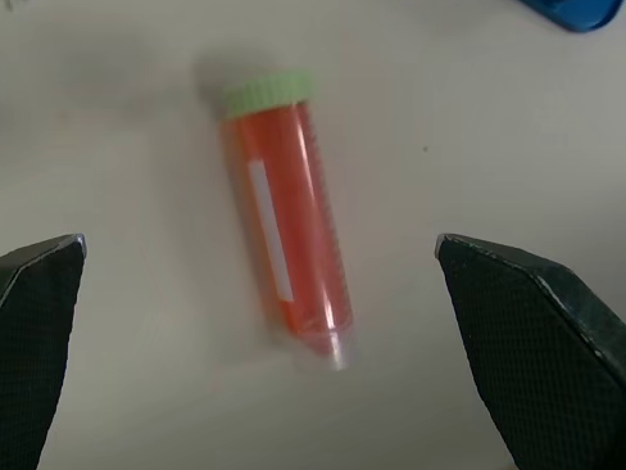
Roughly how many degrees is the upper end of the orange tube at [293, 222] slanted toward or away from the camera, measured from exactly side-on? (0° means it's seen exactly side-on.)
8° toward
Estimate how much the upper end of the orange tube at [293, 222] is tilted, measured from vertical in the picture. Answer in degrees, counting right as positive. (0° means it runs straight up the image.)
-13
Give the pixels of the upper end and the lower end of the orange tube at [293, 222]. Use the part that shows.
[259, 78] and [326, 370]
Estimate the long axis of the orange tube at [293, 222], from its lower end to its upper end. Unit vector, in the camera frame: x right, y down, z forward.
x=-0.21, y=-0.96, z=-0.16
